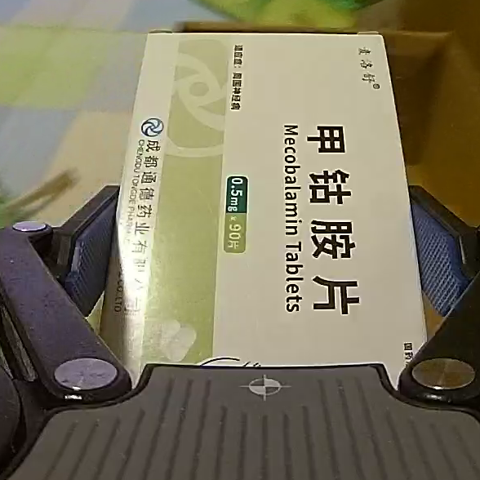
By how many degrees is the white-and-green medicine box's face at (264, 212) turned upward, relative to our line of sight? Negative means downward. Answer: 29
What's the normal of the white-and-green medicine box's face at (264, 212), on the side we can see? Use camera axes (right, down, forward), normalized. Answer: [-0.02, -0.45, -0.89]
